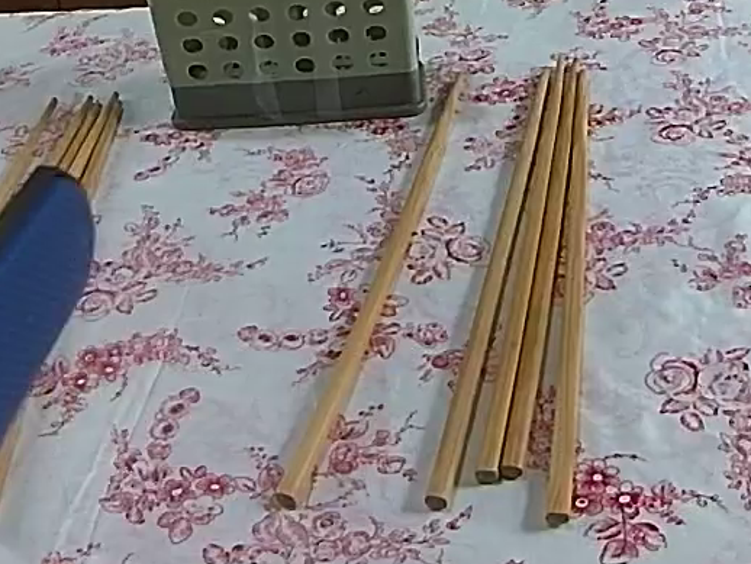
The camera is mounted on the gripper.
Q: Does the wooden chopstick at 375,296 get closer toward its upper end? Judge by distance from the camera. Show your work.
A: Ends: upper 462,79; lower 286,508
Axis, lower to upper (right, down, forward): (0.27, -0.67, 0.69)
Result: no
